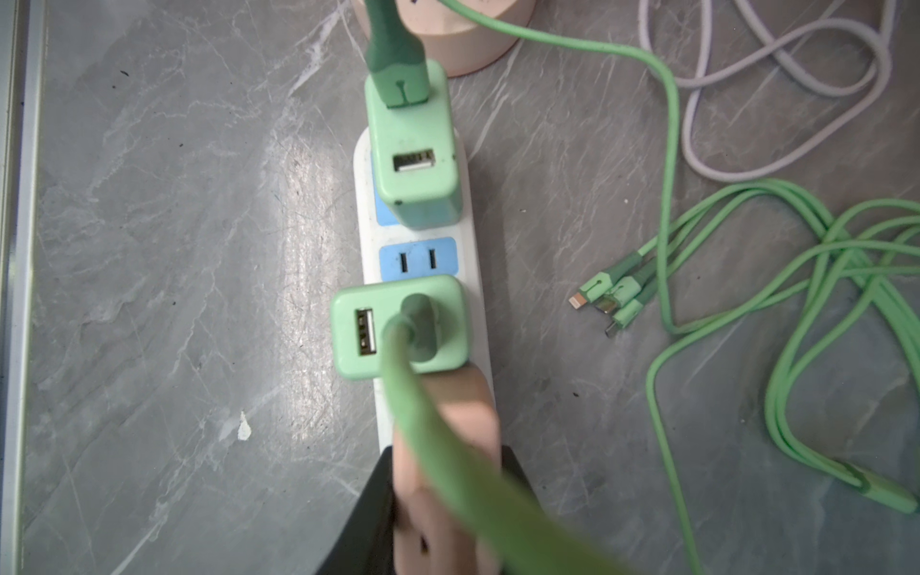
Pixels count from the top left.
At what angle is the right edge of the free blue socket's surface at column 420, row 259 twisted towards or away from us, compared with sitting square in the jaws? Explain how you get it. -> Normal (right, down, forward): x=0.00, y=-0.01, z=-1.00
Line between the fingertips: x=1.00, y=0.00, z=0.04
Result: towards us by 2°
